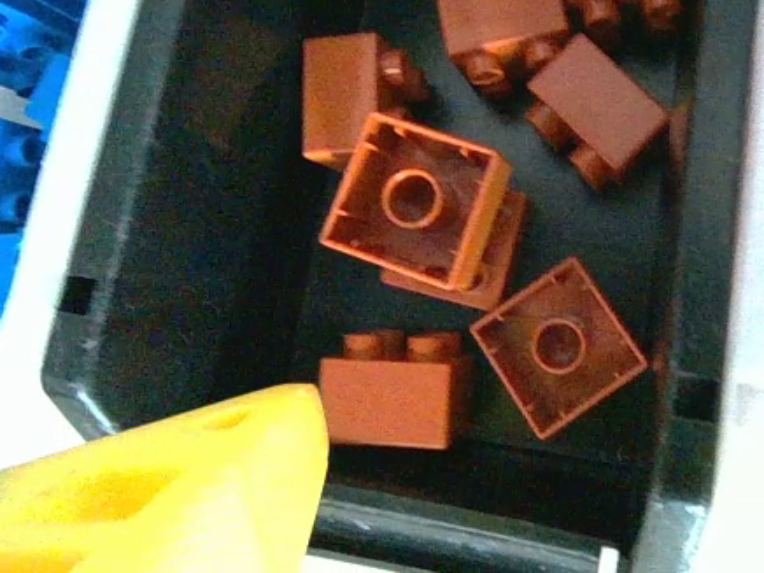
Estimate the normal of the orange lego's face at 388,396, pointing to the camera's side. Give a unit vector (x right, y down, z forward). [-0.33, -0.02, -0.95]
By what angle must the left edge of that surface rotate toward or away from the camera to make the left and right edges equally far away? Turn it toward the camera by 18 deg
